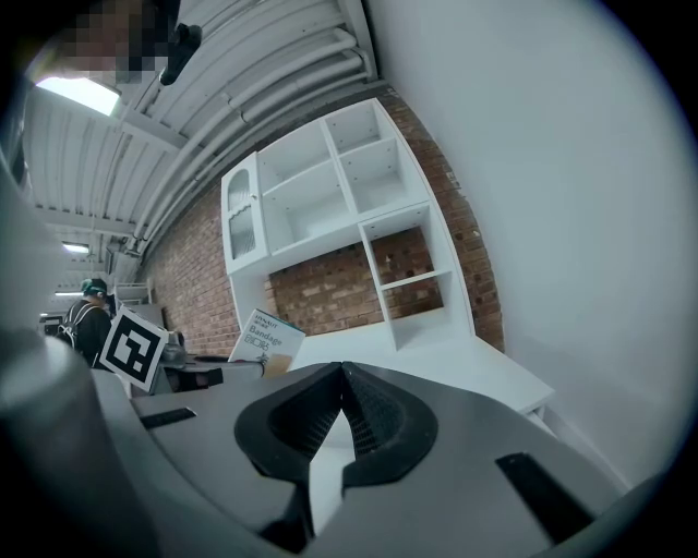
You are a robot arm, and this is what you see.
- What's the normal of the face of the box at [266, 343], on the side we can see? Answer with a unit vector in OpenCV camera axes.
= x=0.55, y=-0.19, z=-0.82
